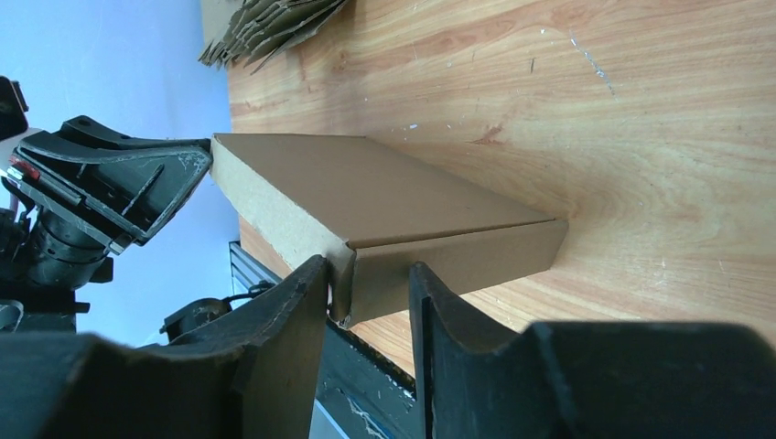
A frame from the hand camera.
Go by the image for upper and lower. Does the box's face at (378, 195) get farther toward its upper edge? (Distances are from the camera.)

yes

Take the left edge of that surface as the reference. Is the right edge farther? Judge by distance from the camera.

yes

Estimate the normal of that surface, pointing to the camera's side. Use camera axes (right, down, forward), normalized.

(0.14, -0.92, -0.36)

